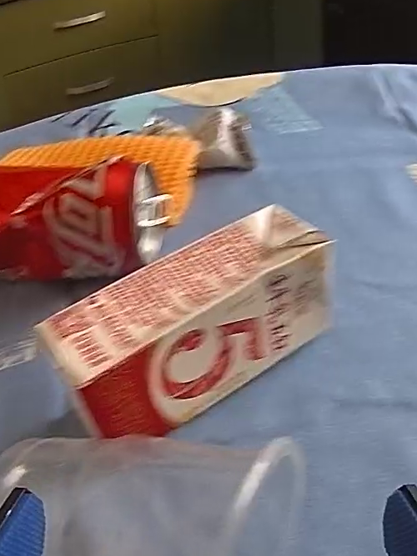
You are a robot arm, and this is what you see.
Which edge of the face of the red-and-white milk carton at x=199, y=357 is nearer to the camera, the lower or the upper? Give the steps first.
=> Normal (right, down, forward): x=0.59, y=0.44, z=-0.67
Result: Upper.
